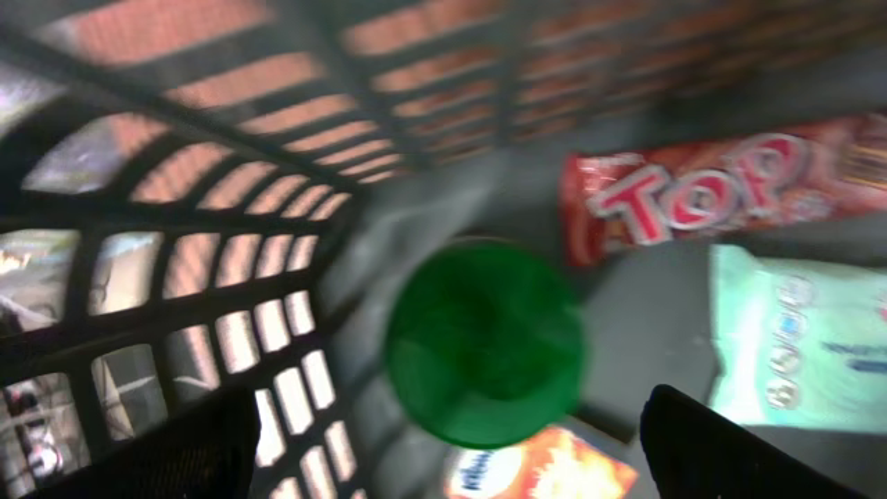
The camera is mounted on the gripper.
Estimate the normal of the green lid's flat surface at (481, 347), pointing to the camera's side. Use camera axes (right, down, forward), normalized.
x=-0.06, y=0.04, z=-1.00

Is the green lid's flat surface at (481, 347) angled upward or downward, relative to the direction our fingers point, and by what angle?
Up by 24 deg.

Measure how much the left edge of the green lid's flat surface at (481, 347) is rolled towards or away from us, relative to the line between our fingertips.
Away by 3 deg.

